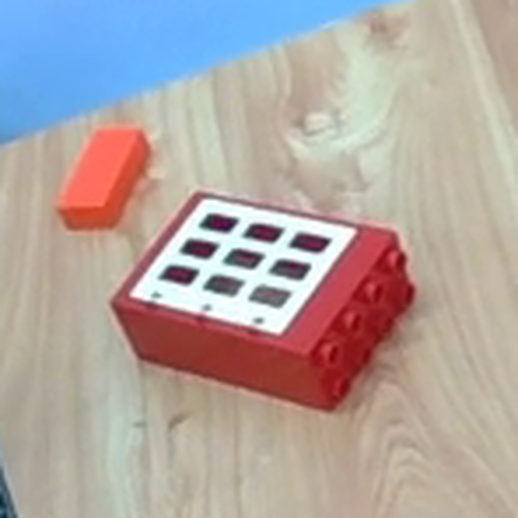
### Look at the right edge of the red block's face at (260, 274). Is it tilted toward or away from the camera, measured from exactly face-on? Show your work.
Normal (right, down, forward): (-0.29, -0.72, -0.63)
Result: Toward the camera

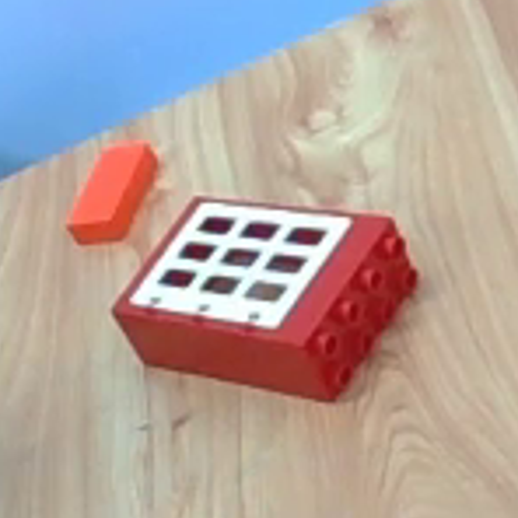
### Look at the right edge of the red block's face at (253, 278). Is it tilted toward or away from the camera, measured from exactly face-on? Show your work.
Normal (right, down, forward): (-0.37, -0.70, -0.61)
Result: Toward the camera

